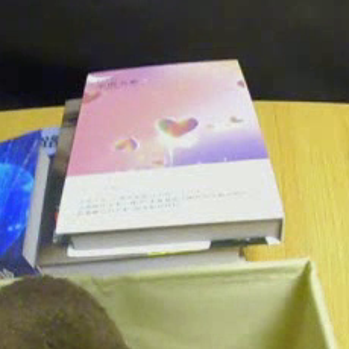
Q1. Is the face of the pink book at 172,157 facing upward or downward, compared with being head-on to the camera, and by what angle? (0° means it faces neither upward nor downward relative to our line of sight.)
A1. Up by 51 deg.

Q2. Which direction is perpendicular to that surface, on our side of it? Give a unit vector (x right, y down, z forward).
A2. (-0.09, -0.74, -0.66)

